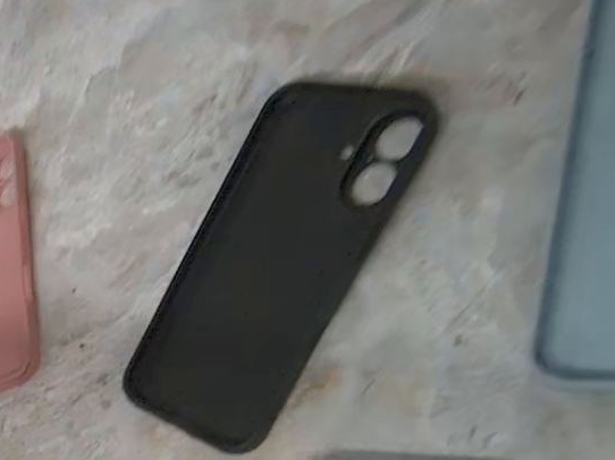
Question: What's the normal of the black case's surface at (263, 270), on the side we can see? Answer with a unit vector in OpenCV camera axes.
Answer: (-0.33, -0.39, -0.86)

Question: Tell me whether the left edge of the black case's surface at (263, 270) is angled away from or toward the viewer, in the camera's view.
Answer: Away

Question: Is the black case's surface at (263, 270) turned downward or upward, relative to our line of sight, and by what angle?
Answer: 23° up

